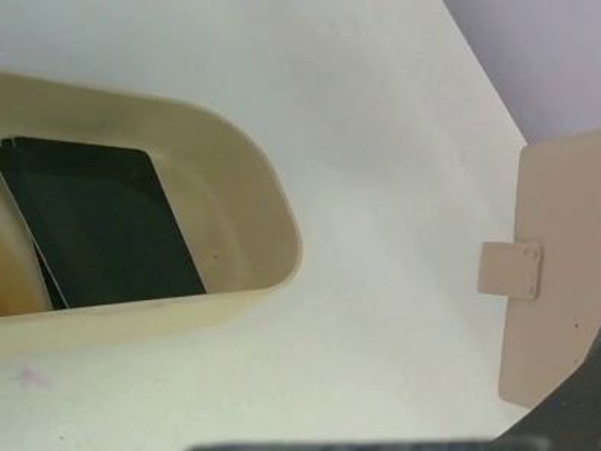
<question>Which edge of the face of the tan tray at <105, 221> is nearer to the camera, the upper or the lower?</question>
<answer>The lower edge.</answer>
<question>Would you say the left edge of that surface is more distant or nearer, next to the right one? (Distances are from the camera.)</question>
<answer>Nearer.</answer>
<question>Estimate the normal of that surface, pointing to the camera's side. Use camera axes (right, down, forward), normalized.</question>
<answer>[0.63, -0.43, -0.65]</answer>
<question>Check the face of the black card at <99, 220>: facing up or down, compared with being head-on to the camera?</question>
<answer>Up.</answer>
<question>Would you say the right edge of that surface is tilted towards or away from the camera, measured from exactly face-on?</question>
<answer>Away from the camera.</answer>
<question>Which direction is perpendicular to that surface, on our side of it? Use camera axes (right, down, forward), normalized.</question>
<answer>[0.63, -0.43, -0.65]</answer>
